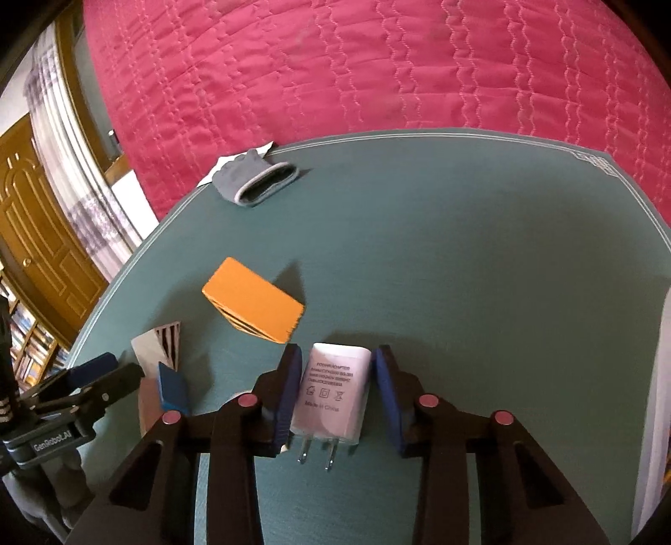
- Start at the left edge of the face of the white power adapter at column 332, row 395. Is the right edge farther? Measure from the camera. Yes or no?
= no
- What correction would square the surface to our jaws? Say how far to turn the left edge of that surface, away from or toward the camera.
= turn it toward the camera by 10 degrees
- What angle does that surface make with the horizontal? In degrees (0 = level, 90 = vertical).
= 8 degrees
